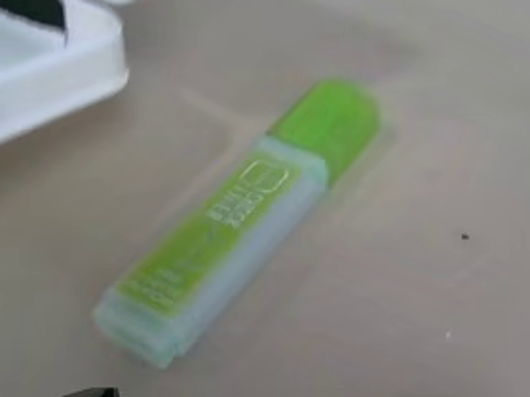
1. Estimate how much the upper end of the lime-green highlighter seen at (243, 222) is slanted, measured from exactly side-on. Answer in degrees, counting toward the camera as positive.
-39
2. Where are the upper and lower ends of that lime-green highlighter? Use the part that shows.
(365, 91) and (124, 351)
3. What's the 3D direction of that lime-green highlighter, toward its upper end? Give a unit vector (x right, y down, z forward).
x=0.53, y=-0.57, z=0.63
